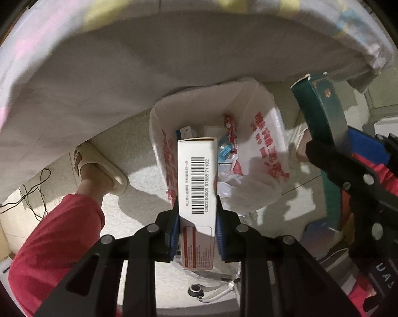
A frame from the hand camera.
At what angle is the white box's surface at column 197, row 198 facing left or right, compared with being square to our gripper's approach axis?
0 deg
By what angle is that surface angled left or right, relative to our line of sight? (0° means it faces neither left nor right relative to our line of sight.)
0 deg
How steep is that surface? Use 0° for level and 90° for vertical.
2 deg
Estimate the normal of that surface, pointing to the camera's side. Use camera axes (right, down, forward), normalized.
x=0.01, y=0.03, z=-1.00
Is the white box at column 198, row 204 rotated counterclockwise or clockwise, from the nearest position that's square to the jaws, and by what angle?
0 deg
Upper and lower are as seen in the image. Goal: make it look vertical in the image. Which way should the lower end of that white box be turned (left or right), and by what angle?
0 deg
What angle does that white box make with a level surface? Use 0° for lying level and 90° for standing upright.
2 deg
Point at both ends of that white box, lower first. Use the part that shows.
column 197, row 270 and column 198, row 137
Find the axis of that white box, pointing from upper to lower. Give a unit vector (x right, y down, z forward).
x=0.00, y=1.00, z=0.03
